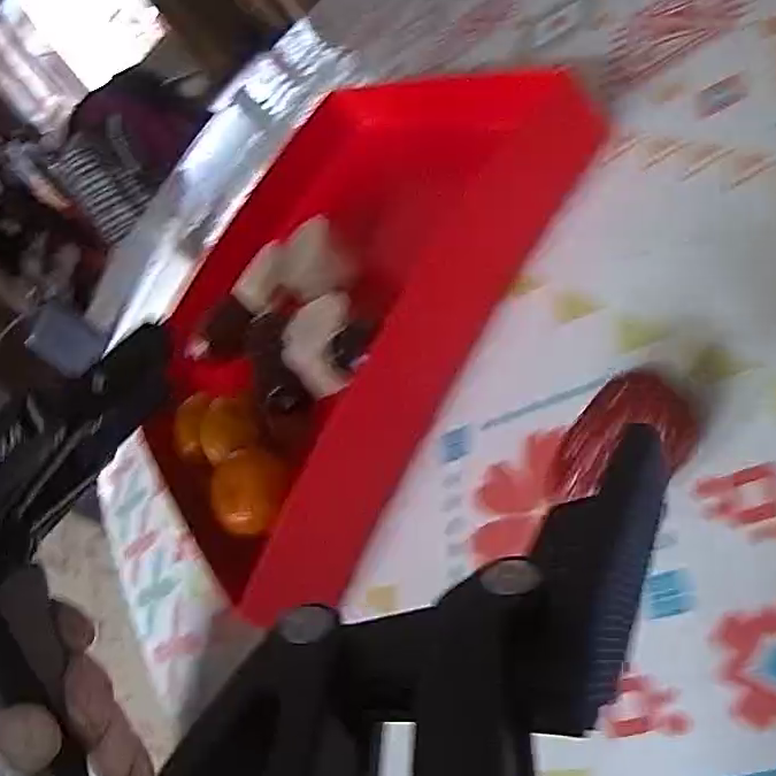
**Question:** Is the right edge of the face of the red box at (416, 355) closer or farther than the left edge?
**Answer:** farther

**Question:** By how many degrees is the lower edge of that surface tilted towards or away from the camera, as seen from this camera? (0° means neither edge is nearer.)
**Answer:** 17 deg away

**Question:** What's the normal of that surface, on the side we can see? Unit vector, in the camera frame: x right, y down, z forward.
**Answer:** x=0.50, y=0.28, z=-0.82

